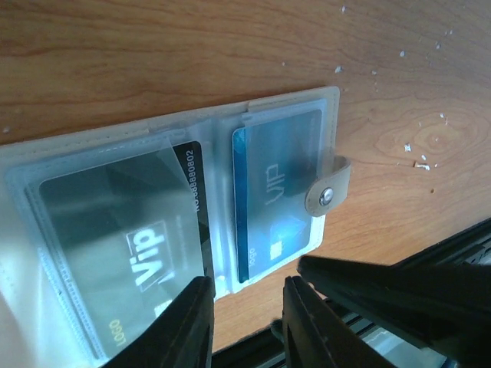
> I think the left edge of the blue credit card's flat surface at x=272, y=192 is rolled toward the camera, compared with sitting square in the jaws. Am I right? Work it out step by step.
Normal (right, down, forward): [0.58, 0.35, -0.73]
Line between the fingertips: [1.00, -0.01, -0.01]
Result: Yes.
